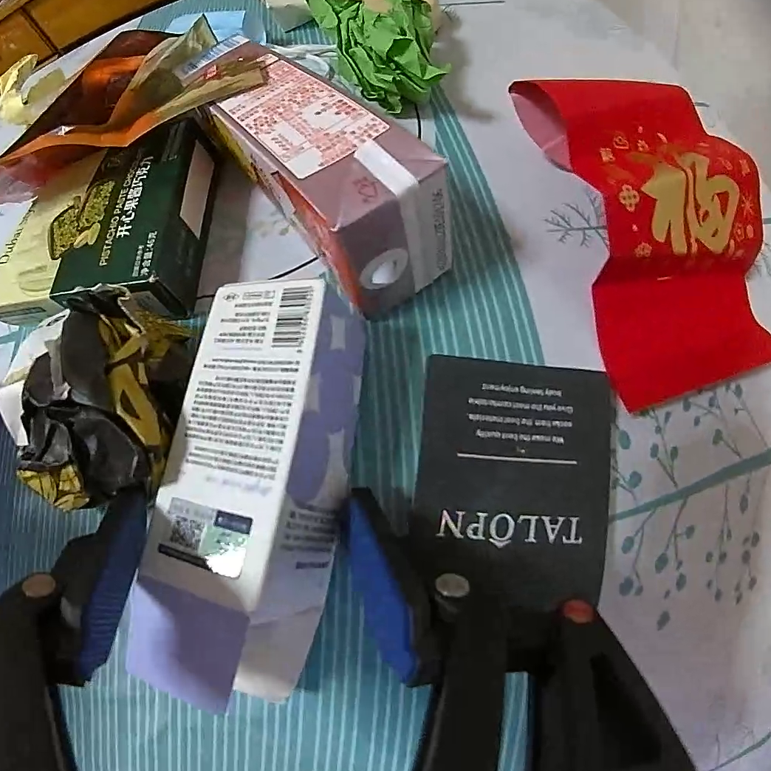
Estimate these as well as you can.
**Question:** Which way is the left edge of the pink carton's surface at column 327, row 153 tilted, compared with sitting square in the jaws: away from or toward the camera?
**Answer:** Away from the camera.

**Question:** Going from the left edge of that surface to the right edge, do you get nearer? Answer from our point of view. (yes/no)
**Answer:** Yes.

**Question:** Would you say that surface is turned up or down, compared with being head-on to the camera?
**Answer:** Up.

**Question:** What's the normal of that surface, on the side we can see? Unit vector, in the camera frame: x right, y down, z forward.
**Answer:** x=-0.11, y=-0.31, z=-0.94

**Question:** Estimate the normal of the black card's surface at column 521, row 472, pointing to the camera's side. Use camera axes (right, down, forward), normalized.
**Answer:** x=-0.01, y=-0.28, z=-0.96

